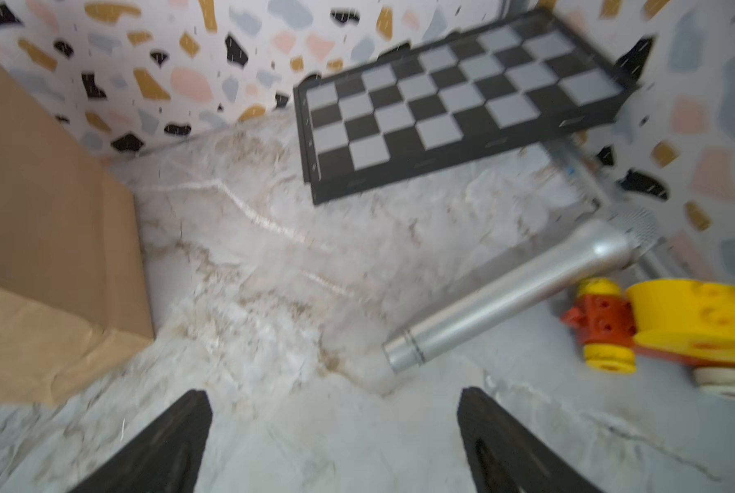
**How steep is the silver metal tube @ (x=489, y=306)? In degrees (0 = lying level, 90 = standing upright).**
3 degrees

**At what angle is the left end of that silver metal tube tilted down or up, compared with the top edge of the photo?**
28 degrees down

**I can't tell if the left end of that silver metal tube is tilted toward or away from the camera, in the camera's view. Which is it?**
toward

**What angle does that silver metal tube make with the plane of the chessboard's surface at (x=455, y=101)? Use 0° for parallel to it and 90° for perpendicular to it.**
3 degrees

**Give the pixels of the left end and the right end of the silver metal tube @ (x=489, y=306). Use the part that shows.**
(x=387, y=360) and (x=625, y=234)

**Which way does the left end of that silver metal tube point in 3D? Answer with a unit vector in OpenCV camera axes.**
x=-0.89, y=0.45, z=-0.08

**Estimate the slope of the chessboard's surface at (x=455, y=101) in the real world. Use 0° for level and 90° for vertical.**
1 degree

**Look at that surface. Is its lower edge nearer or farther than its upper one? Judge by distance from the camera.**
nearer

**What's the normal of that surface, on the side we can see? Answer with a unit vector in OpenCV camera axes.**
x=-0.11, y=-0.47, z=-0.87

